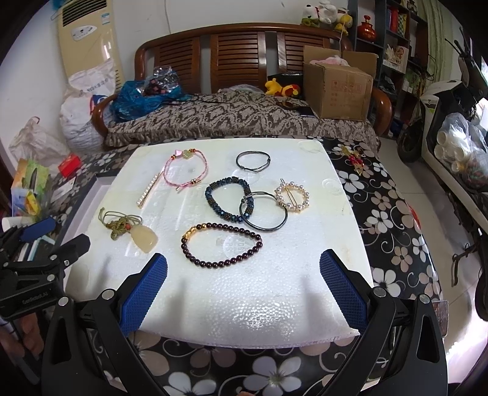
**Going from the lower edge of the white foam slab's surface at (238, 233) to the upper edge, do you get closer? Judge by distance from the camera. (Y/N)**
N

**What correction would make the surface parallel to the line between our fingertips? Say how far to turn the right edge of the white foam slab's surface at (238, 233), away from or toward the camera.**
Turn it 3° away from the camera

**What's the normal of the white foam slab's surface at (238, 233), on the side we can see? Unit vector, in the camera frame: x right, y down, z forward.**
(-0.05, -0.67, -0.74)

